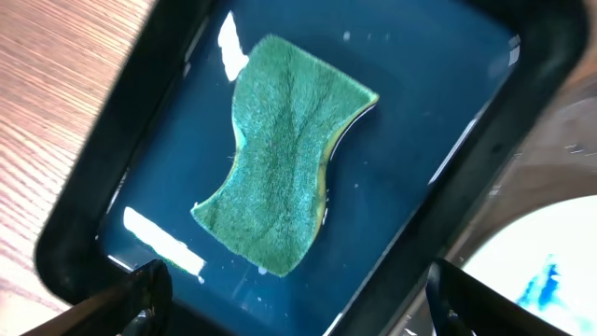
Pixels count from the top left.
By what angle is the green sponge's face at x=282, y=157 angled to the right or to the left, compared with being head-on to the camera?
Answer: Left by 8 deg
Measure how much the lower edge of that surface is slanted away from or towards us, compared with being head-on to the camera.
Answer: Away by 6 deg
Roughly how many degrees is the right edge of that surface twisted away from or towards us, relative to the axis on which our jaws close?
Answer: Towards by 5 deg
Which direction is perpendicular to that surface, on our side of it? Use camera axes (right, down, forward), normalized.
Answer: [-0.09, 0.13, -0.99]
